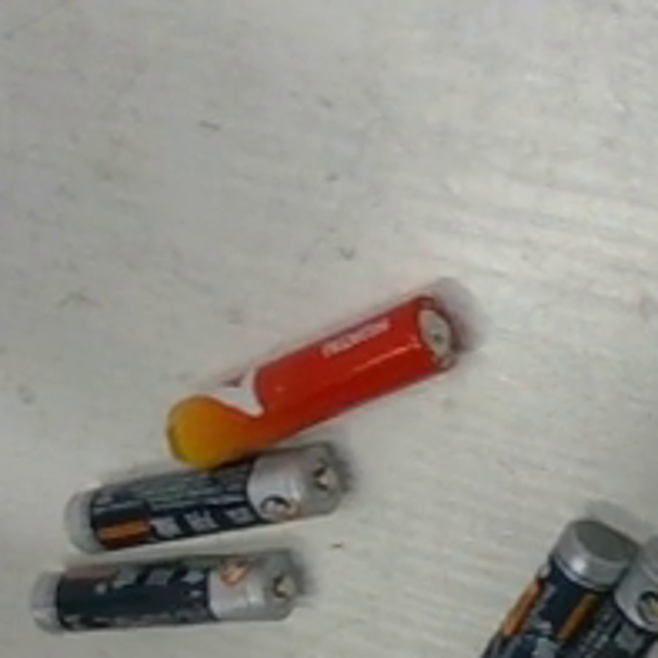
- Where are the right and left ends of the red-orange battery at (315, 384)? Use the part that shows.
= (456, 322) and (170, 448)
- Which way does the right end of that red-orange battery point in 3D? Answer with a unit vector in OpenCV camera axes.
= (0.77, -0.37, -0.52)
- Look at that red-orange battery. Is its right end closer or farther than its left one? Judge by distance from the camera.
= closer
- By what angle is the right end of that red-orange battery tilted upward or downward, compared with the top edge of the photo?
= 24° upward
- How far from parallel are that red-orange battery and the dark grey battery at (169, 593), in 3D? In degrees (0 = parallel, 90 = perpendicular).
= 13°
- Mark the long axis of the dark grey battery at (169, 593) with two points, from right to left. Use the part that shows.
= (296, 581) and (34, 606)
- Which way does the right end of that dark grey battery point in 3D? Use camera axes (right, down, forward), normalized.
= (0.86, -0.15, -0.49)
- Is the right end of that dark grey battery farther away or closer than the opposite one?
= closer
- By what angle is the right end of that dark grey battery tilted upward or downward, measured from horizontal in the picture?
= 5° upward
